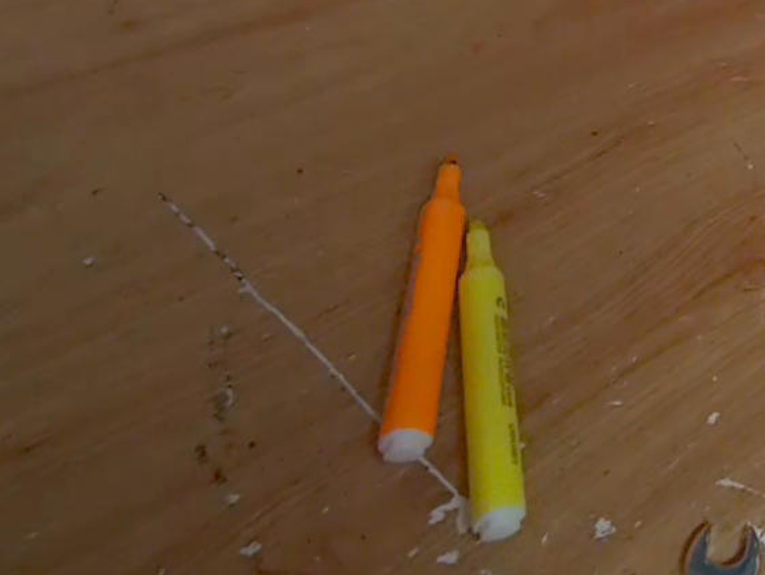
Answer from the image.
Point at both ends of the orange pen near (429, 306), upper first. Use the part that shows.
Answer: (453, 161) and (402, 462)
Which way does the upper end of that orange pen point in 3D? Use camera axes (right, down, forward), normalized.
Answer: (0.10, -0.84, 0.54)
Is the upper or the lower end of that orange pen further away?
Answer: The upper end
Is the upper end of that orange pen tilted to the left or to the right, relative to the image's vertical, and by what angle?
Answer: To the right by 10 deg
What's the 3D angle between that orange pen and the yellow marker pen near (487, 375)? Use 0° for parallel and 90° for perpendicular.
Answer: 9 deg
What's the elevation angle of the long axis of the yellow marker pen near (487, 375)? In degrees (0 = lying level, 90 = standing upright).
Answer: 0 deg
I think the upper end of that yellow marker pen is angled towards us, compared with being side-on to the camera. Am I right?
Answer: No
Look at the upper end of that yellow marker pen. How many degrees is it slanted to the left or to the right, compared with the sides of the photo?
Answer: To the left by 4 deg
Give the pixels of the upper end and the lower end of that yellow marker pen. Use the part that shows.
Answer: (475, 221) and (500, 539)
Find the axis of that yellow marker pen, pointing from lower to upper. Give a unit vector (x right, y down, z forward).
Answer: (-0.06, -0.83, 0.56)
